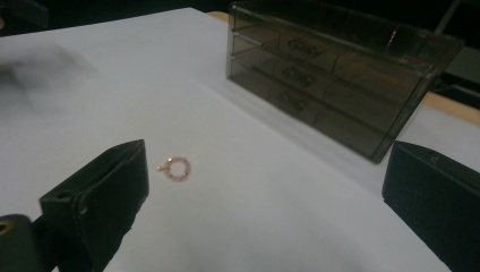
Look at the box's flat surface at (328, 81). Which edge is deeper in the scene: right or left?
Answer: the left edge
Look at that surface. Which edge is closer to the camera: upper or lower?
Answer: the upper edge
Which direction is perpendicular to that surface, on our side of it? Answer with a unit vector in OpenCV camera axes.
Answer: (-0.70, 0.41, -0.58)
